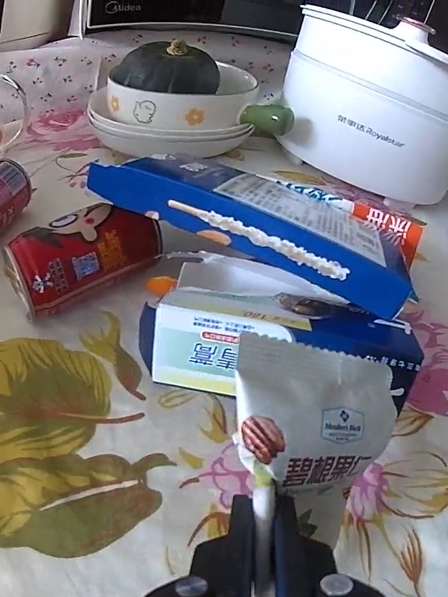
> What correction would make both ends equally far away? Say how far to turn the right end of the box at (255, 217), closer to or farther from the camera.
turn it 5 degrees farther from the camera
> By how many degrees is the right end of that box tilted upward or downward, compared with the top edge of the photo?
21 degrees down
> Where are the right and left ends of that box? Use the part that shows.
(412, 291) and (91, 165)
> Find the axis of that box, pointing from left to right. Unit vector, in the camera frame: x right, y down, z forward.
x=0.93, y=0.37, z=-0.06
